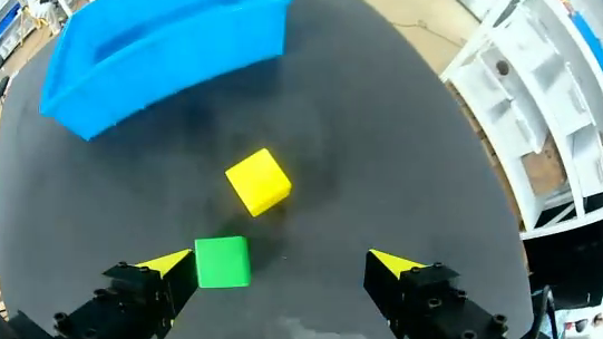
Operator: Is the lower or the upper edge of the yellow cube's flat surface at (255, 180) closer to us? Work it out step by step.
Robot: Normal (right, down, forward): [0.14, -0.26, -0.96]
Result: The lower edge.
